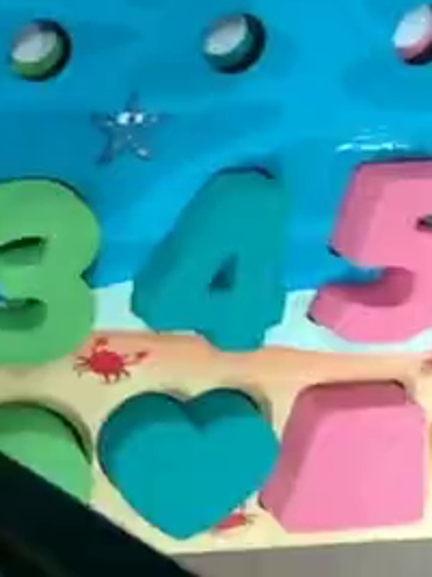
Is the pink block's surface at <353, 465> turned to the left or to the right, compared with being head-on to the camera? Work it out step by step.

Normal (right, down, forward): [0.49, 0.48, -0.72]
Result: Right

